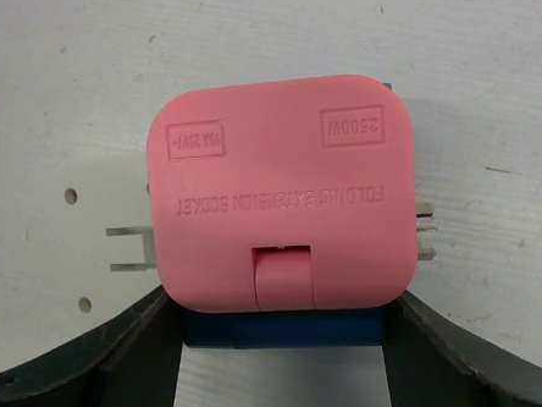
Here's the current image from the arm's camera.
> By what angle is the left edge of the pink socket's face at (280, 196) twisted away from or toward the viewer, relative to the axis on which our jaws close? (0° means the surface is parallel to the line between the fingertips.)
7 degrees away
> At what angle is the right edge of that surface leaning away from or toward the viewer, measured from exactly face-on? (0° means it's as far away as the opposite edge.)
8 degrees toward
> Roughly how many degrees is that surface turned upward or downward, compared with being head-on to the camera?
0 degrees
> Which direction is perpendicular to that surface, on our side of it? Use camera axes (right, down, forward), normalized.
(-0.16, 0.02, -0.99)
